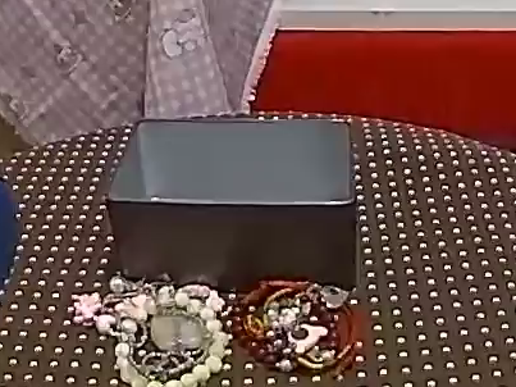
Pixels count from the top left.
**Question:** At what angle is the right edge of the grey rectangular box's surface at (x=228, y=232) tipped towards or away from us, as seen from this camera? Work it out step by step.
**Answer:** Normal (right, down, forward): x=-0.06, y=0.55, z=-0.83
Result: 7 degrees towards.

